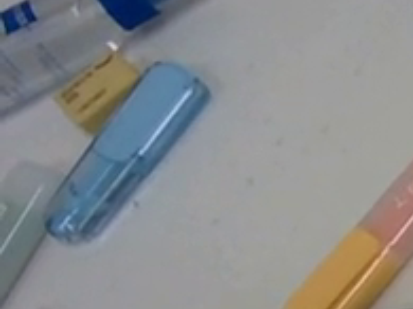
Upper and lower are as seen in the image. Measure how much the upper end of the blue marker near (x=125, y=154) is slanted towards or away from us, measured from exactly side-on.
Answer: away by 3 degrees
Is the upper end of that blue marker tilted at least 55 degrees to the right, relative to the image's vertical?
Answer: no
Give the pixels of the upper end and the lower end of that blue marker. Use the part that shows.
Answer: (x=188, y=72) and (x=58, y=239)
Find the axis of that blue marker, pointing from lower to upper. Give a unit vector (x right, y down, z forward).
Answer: (0.57, -0.82, 0.09)
